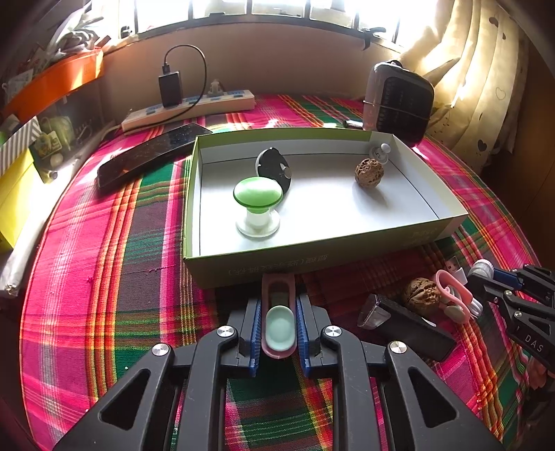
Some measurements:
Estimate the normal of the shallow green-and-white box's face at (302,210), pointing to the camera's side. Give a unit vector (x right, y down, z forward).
(0.07, -0.65, -0.76)
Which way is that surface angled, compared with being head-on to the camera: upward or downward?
up
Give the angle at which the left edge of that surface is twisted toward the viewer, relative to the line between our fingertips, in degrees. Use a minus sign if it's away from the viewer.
3
